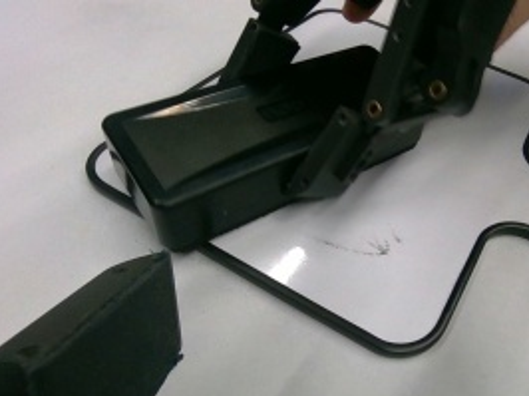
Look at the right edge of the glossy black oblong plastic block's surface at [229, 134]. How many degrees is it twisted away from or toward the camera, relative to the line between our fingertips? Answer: 11 degrees away
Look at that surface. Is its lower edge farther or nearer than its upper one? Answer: Nearer
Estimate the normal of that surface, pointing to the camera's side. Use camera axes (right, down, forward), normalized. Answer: x=0.03, y=-0.58, z=-0.81
